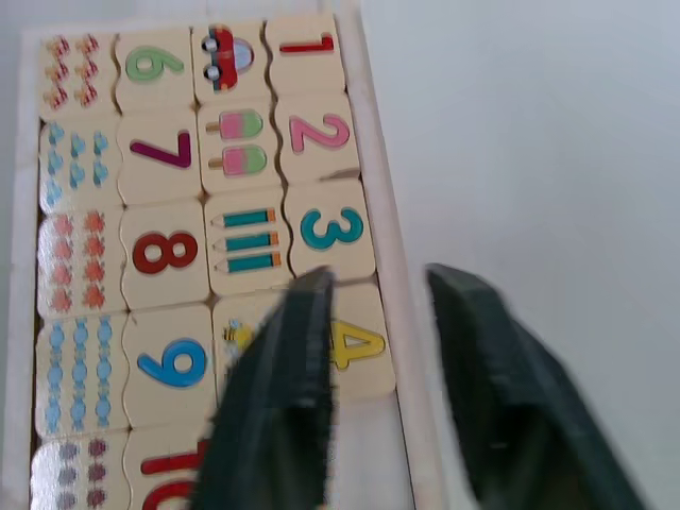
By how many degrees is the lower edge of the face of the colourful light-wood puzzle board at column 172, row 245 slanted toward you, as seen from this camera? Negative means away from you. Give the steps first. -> Normal (right, down, forward): (0.02, -0.22, -0.97)
Result: 15
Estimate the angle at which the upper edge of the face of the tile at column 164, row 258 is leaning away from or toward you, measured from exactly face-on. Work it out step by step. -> Normal (right, down, forward): (0.01, -0.21, -0.98)
Result: 13 deg away
